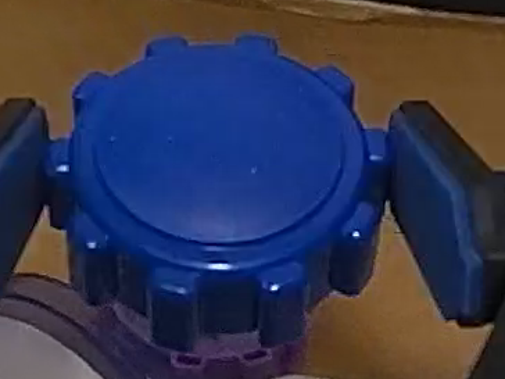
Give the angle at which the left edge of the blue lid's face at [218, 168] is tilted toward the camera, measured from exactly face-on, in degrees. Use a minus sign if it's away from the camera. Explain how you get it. Normal (right, down, forward): (0.07, -0.63, -0.77)
Result: 4
